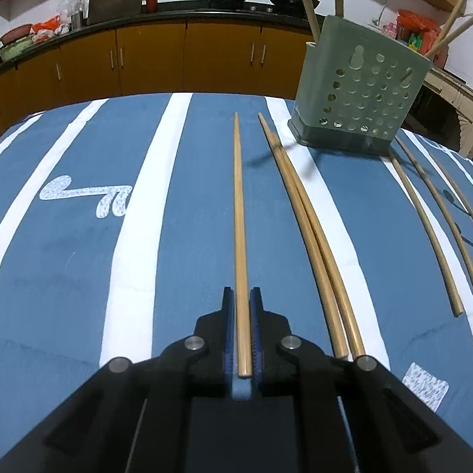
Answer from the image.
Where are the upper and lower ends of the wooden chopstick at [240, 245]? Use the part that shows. [236, 112] and [244, 377]
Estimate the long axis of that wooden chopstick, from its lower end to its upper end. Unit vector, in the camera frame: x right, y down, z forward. x=-0.02, y=-0.78, z=0.62
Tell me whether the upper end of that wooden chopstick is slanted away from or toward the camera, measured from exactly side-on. away
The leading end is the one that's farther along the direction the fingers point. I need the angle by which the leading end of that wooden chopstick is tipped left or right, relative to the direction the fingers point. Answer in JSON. {"direction": "left", "degrees": 2}
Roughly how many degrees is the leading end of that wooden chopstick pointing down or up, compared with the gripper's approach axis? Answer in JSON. {"direction": "up", "degrees": 36}
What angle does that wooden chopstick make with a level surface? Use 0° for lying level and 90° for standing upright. 1°
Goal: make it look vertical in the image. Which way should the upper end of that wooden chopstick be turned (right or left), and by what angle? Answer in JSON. {"turn": "right", "degrees": 2}
